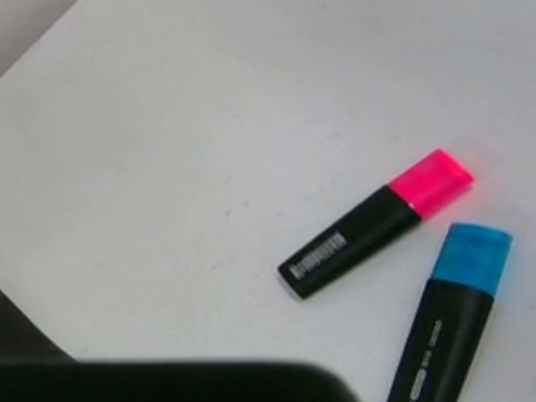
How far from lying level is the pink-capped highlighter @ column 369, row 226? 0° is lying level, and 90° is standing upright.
1°.

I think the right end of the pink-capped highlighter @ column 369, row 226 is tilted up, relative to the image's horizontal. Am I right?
Yep.

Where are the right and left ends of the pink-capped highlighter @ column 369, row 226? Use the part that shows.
column 459, row 163 and column 287, row 284

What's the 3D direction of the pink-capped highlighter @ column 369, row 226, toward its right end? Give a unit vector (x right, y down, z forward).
x=0.78, y=-0.63, z=0.00

